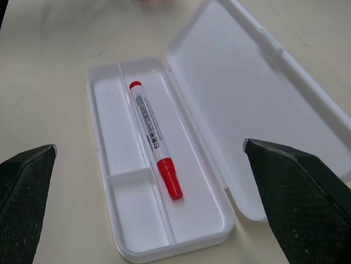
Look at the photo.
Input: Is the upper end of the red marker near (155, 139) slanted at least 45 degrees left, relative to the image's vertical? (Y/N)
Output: N
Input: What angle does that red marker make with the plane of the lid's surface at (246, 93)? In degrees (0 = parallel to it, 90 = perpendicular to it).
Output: 3 degrees
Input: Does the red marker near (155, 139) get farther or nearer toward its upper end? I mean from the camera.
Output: Farther
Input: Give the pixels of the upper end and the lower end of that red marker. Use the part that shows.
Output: (134, 81) and (177, 199)
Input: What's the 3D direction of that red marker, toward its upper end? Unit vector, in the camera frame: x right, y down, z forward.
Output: x=-0.34, y=-0.79, z=0.51
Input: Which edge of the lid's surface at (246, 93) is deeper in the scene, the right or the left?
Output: Left
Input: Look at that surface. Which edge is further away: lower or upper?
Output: Upper
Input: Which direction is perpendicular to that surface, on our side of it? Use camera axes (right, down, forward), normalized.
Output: x=-0.76, y=-0.14, z=-0.63
